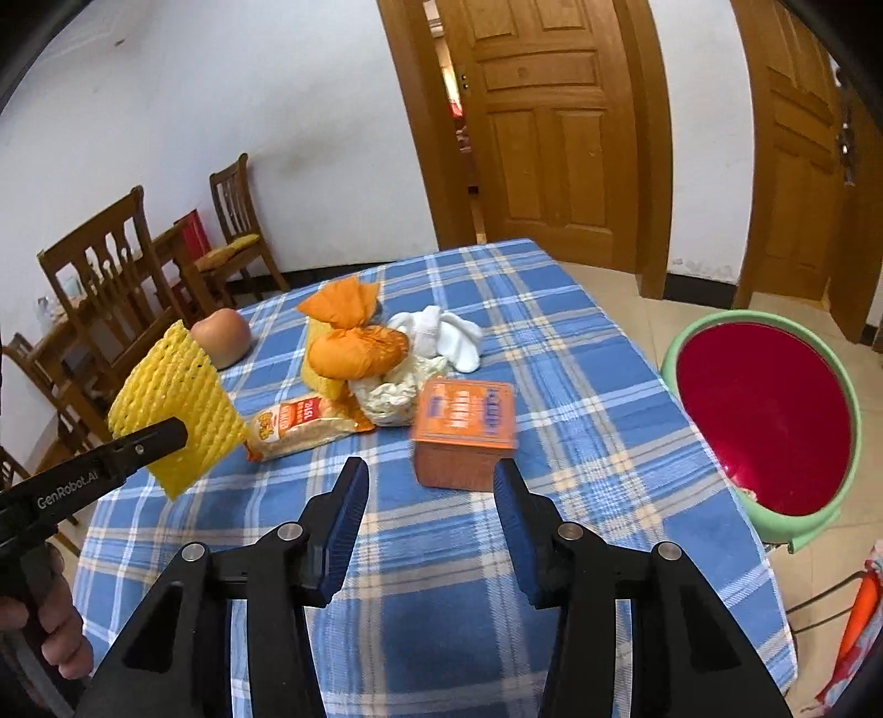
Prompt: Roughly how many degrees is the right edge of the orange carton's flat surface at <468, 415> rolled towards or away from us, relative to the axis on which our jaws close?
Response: 1 degree towards

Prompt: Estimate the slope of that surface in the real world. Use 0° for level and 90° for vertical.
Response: 11 degrees

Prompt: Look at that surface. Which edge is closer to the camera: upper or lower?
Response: lower

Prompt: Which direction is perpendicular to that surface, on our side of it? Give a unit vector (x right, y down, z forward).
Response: x=0.00, y=-0.74, z=-0.67

